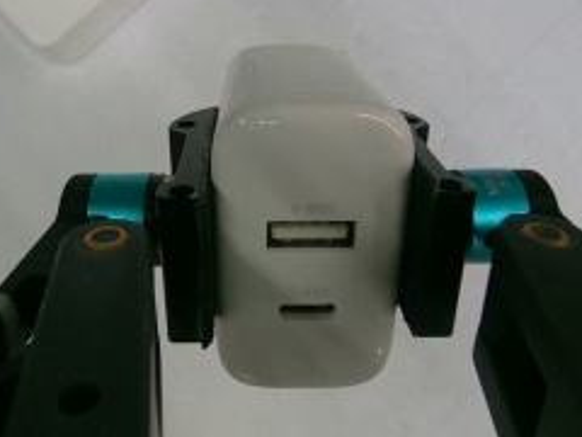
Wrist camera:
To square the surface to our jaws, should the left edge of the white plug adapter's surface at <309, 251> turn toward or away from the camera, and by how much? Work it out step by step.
Normal (right, down, forward): x=0.13, y=0.41, z=-0.90
Line between the fingertips: x=1.00, y=0.00, z=0.10
Result: turn it 2° away from the camera
